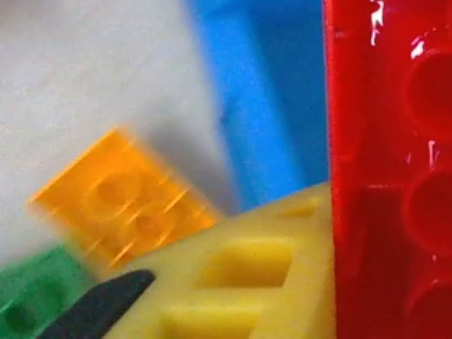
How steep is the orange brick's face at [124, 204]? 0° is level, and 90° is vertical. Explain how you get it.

Normal (right, down, forward): (0.07, 0.07, -1.00)
Up: (0.08, 0.02, -1.00)
Result: 3 degrees

